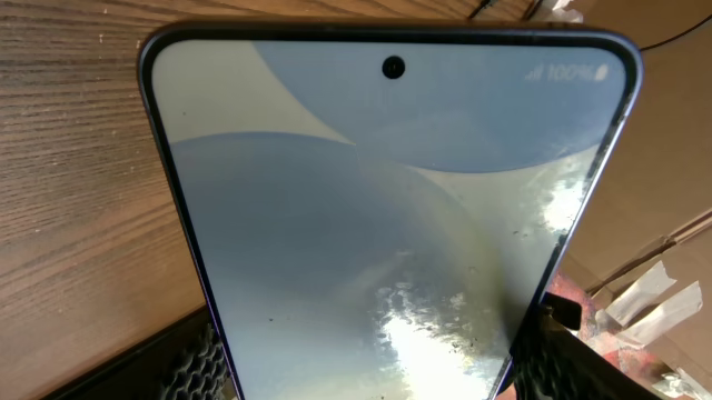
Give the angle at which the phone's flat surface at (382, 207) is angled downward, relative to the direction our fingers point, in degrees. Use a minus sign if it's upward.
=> 6
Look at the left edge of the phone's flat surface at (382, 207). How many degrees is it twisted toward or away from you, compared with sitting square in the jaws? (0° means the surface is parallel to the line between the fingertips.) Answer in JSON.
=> {"direction": "toward", "degrees": 1}
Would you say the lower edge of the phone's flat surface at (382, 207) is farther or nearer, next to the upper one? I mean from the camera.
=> farther
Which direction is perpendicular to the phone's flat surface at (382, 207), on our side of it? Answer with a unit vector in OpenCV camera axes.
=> (0.00, 0.53, -0.85)
